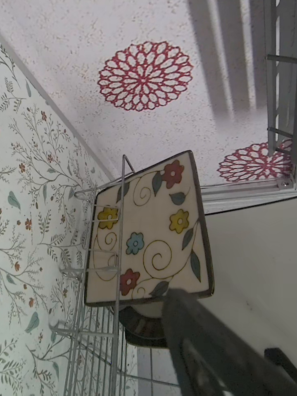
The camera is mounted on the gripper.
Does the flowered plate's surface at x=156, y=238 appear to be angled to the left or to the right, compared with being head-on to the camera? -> to the left
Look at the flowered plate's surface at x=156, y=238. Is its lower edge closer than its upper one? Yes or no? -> yes
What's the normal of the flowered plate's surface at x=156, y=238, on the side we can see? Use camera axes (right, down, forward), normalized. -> [-0.57, -0.46, -0.68]
